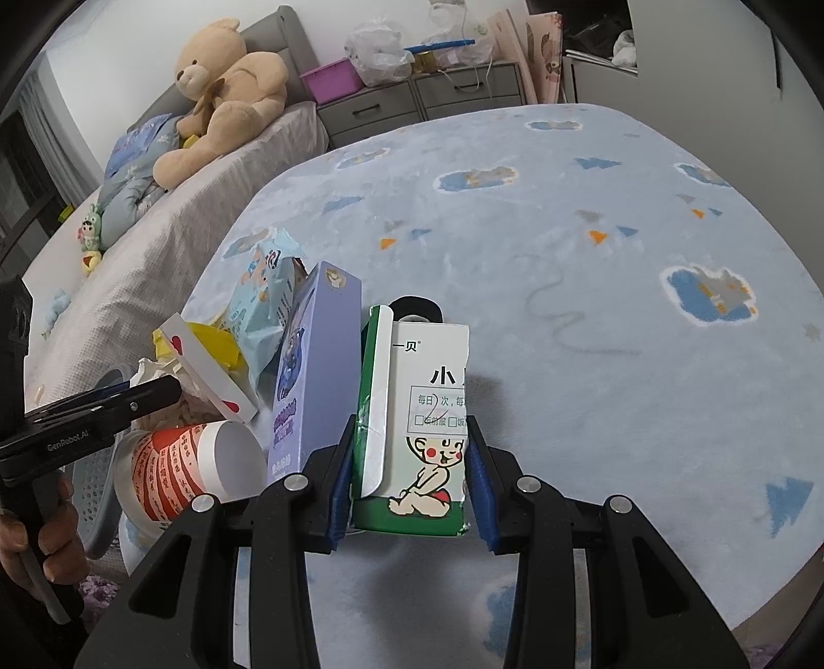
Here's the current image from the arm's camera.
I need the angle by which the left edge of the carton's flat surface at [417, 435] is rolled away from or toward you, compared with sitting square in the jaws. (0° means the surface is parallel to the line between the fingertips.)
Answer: 0°
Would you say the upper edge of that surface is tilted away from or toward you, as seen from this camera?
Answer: away
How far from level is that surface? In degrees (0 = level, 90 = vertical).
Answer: 17°
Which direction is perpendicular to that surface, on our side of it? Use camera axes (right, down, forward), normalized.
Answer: x=0.00, y=-0.54, z=-0.84
